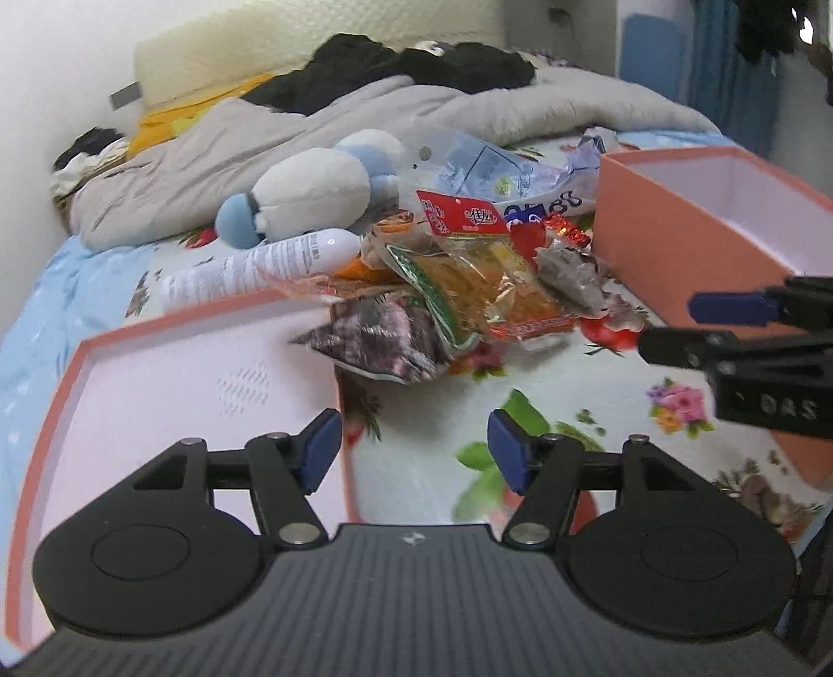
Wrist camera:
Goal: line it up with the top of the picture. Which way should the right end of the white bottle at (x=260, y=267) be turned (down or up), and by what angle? Turn it down by 15 deg
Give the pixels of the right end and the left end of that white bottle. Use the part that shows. (x=361, y=242) and (x=162, y=296)
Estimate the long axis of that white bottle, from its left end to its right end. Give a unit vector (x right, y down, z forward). (0.97, -0.23, 0.09)
